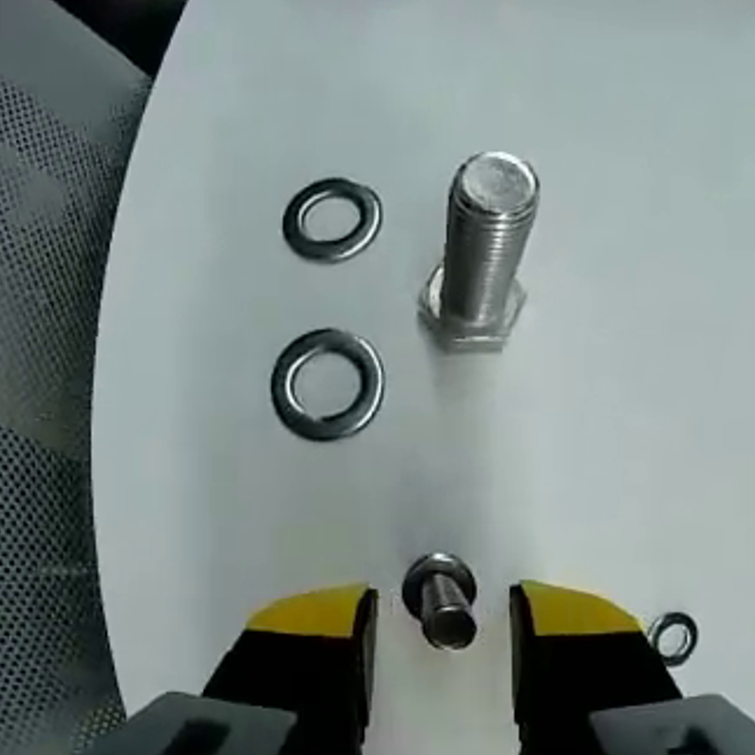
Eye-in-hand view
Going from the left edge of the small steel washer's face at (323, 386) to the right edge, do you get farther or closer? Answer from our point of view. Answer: closer
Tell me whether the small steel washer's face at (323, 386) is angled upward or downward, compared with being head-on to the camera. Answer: up
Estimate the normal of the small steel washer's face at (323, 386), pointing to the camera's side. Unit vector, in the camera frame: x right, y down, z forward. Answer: [-0.09, -0.30, -0.95]
